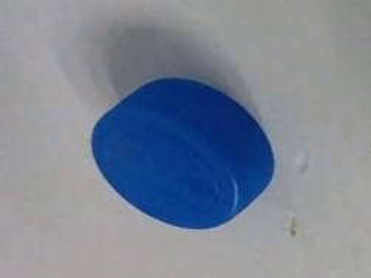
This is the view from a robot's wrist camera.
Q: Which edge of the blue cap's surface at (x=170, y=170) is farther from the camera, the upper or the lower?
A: lower
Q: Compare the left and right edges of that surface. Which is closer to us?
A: right
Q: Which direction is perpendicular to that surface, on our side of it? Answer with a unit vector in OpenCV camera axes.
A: x=-0.45, y=0.42, z=-0.79
